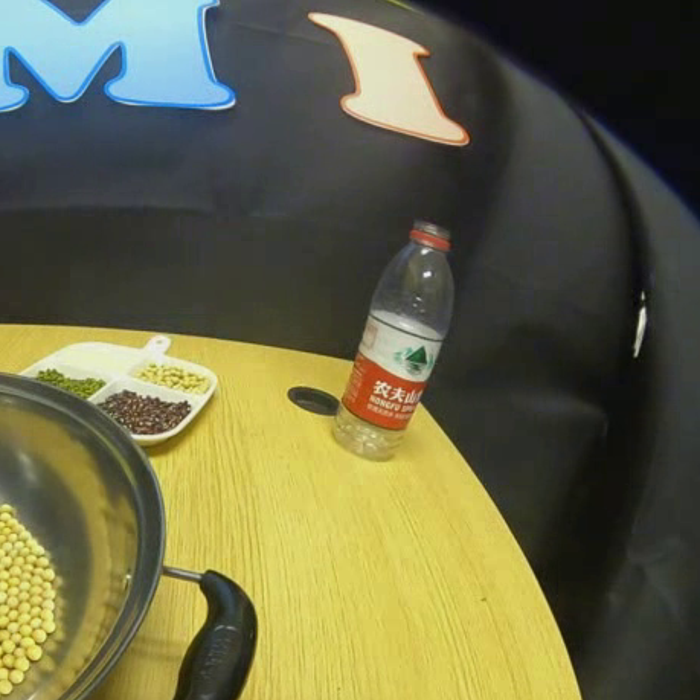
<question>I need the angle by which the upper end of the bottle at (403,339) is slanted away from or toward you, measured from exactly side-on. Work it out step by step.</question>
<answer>Ends: upper (433,224); lower (358,454)
Axis, lower to upper (right, down, forward): (0.32, -0.94, -0.11)
Result: Toward me by 3 degrees.</answer>
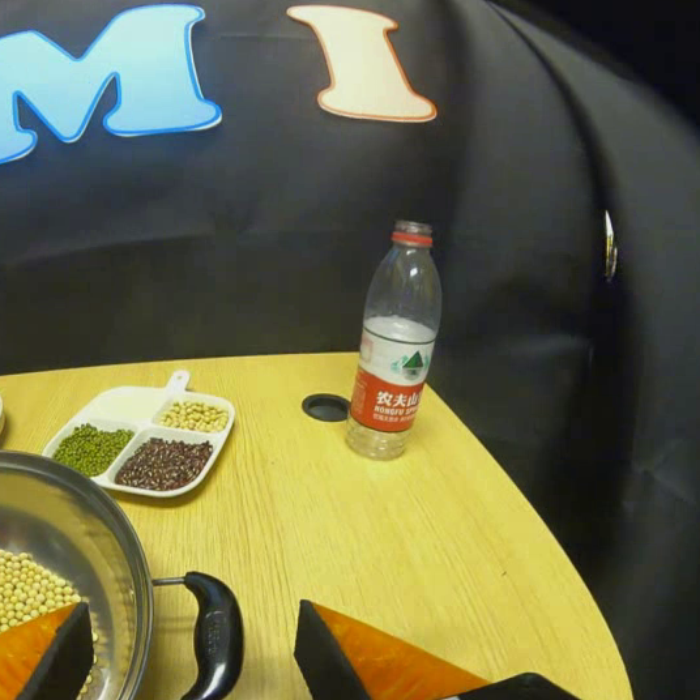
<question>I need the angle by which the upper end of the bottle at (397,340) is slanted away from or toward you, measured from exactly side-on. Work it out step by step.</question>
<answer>Ends: upper (413,222); lower (368,457)
Axis, lower to upper (right, down, forward): (0.17, -0.97, -0.19)
Result: Toward me by 9 degrees.</answer>
